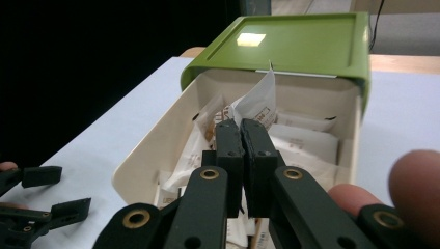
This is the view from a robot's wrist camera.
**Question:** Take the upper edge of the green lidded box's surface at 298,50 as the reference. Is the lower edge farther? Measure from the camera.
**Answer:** no

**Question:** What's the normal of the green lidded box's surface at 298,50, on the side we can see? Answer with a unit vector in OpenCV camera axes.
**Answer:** x=-0.19, y=-0.75, z=-0.64

